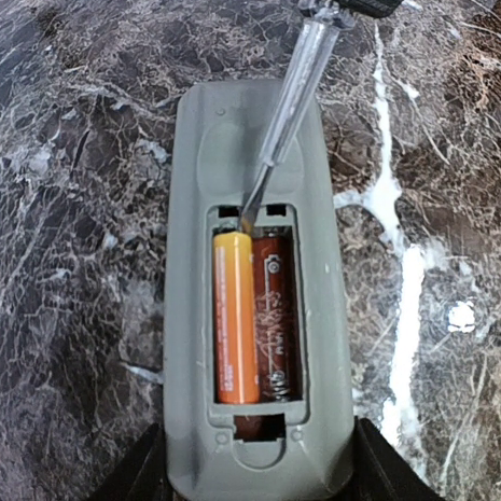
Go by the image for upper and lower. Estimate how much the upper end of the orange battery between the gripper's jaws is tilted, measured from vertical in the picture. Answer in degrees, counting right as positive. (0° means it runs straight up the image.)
-3
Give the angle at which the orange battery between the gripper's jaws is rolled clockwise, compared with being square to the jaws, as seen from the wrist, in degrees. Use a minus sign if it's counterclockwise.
-3
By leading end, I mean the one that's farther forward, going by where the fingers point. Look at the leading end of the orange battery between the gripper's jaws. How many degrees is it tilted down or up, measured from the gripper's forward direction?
Up by 48 degrees.
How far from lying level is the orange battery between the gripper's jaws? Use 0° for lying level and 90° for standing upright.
2 degrees.
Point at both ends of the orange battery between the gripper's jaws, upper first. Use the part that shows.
(231,232) and (239,403)
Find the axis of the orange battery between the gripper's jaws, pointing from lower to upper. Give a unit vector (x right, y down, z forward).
x=-0.06, y=-0.96, z=0.29
